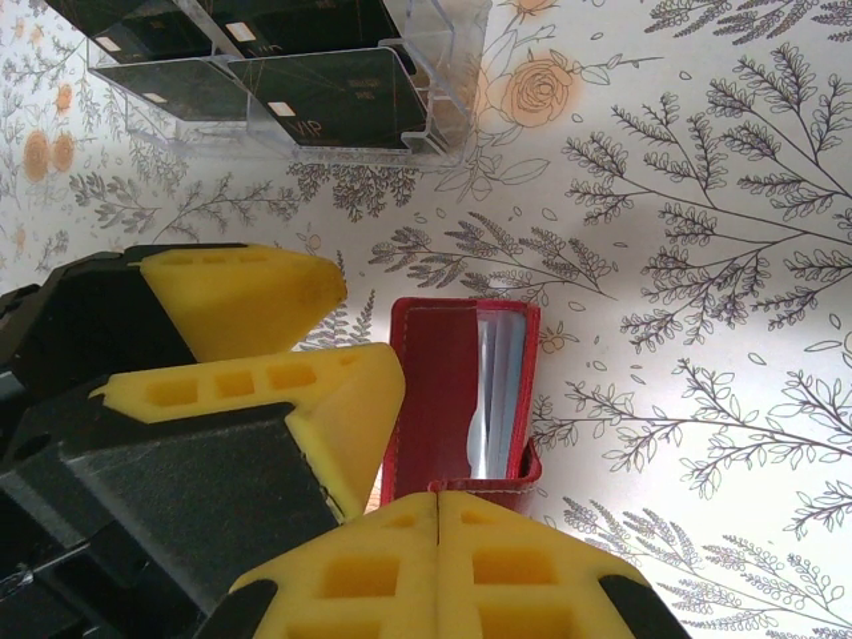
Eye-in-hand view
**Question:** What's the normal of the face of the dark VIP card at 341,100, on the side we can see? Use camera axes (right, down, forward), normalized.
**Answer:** [-0.34, 0.91, -0.25]

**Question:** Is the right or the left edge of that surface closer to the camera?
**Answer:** The right edge

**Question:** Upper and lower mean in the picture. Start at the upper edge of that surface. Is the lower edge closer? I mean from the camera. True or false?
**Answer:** False

